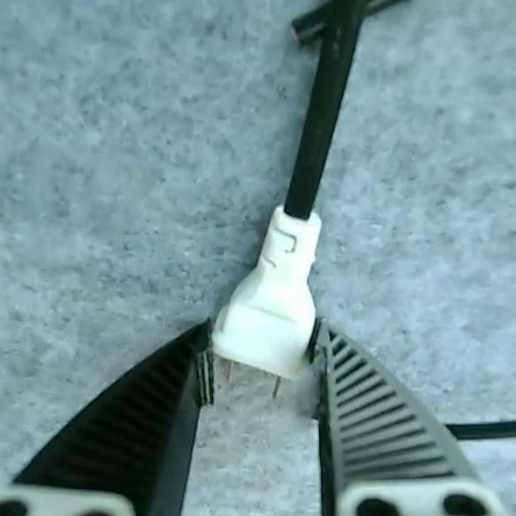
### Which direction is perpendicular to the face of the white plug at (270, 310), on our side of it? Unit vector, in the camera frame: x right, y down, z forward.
x=-0.06, y=0.58, z=-0.81

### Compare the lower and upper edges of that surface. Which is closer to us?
The upper edge

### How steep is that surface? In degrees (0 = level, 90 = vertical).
3 degrees

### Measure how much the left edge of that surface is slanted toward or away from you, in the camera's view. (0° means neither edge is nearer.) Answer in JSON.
{"direction": "away", "degrees": 3}

